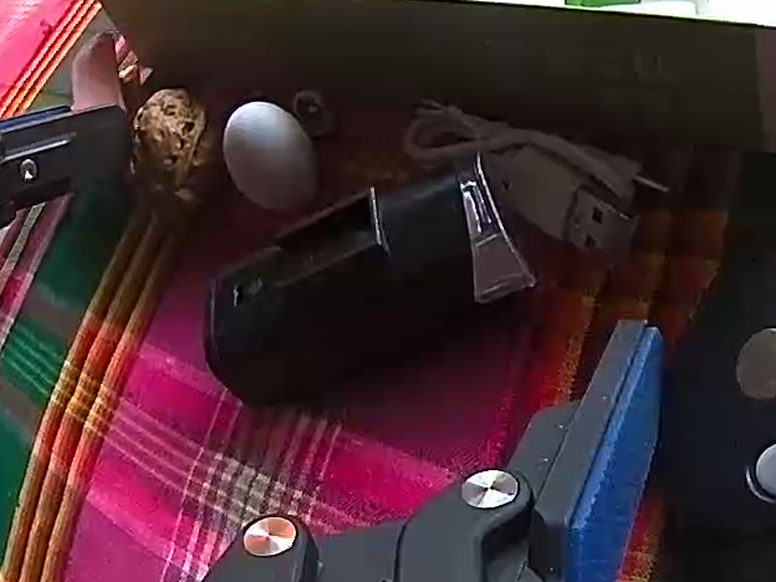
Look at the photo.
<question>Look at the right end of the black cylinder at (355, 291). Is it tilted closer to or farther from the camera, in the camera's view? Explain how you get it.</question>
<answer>Ends: right (503, 214); left (210, 369)
Axis, left to right (right, down, forward): (0.85, -0.43, -0.31)
Result: closer</answer>
